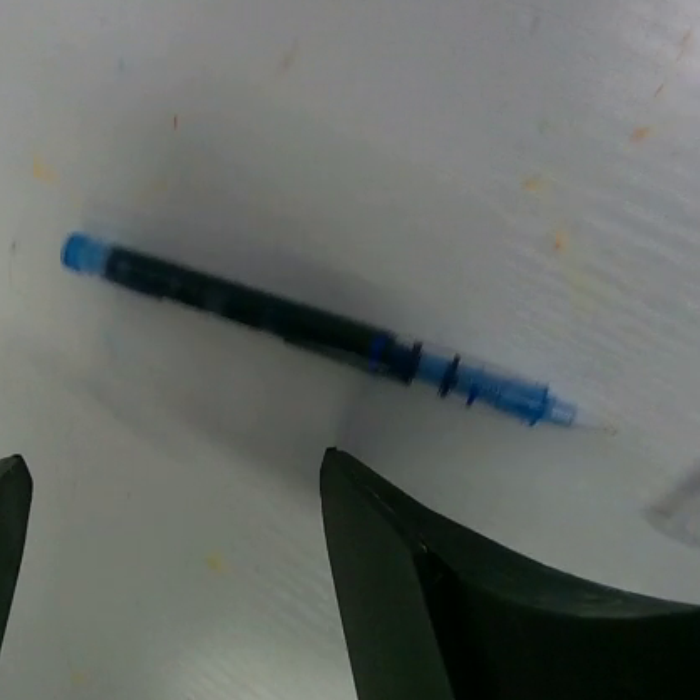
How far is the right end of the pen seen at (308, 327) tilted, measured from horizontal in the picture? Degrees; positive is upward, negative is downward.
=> -19
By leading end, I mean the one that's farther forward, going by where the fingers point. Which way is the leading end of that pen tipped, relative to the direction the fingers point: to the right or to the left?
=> to the left
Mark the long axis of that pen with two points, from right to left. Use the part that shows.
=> (575, 417) and (64, 246)
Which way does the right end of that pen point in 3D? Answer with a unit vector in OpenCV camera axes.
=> (0.94, 0.33, -0.07)
